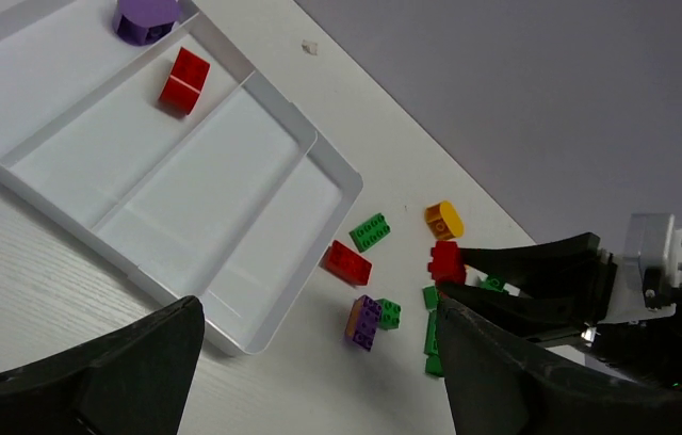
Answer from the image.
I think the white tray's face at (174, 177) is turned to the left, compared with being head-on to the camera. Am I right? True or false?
false
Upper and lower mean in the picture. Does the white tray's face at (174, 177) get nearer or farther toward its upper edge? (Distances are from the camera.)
farther
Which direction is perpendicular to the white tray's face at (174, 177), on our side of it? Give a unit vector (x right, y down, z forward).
[0.62, -0.29, -0.73]
